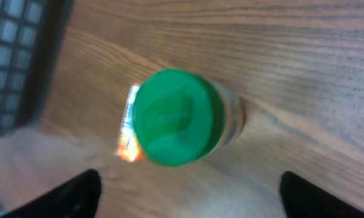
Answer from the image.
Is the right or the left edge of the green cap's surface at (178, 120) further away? the left edge
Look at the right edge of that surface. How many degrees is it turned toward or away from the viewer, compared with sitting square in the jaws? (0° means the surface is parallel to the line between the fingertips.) toward the viewer by 25°
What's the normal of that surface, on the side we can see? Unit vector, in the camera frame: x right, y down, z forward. (-0.47, -0.03, -0.88)
